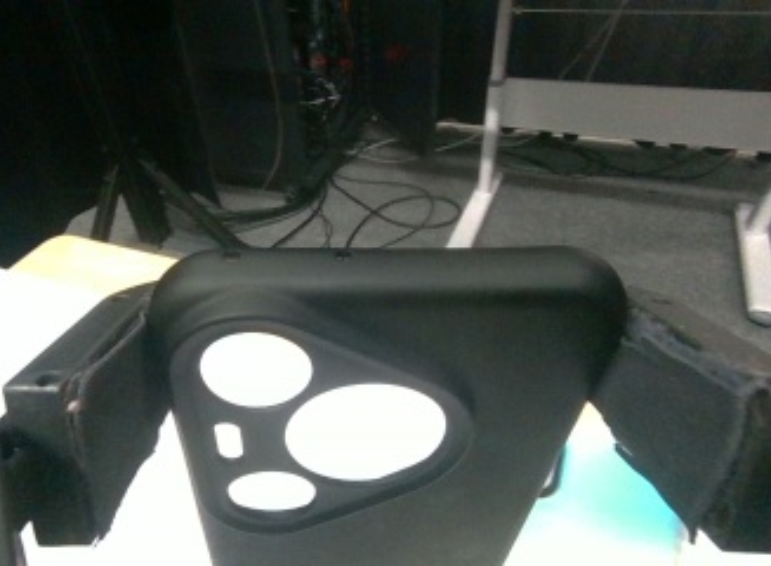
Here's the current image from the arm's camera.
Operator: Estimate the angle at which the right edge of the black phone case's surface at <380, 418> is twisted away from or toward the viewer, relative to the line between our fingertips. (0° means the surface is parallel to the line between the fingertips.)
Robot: Away by 2 degrees
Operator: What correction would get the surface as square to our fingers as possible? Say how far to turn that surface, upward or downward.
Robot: Turn it up by 12 degrees
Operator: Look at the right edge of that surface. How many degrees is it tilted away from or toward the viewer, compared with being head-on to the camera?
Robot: Away by 9 degrees
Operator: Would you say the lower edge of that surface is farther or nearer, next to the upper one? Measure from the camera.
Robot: Farther
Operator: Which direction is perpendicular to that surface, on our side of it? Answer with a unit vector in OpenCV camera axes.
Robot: (0.13, 0.50, -0.86)
